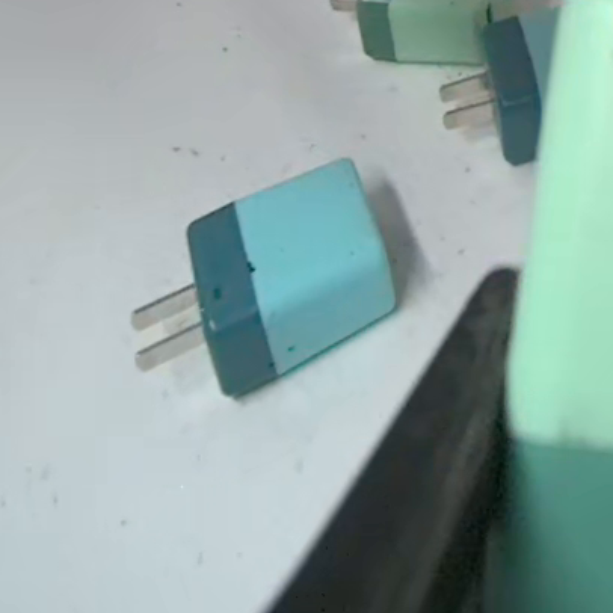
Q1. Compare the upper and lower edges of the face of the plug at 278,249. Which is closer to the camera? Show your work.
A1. Normal (right, down, forward): x=-0.21, y=-0.63, z=-0.75
Result: The lower edge

